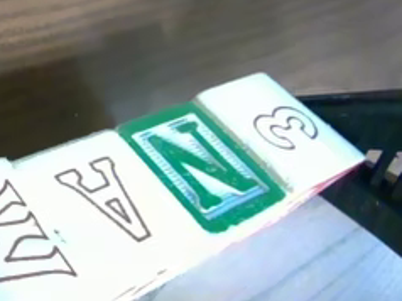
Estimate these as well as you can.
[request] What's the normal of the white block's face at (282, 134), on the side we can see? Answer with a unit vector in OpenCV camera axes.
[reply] (0.67, -0.51, -0.55)
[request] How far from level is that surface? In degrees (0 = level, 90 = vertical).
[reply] 38 degrees
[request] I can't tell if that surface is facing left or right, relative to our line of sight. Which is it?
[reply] right
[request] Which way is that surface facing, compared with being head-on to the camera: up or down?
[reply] up
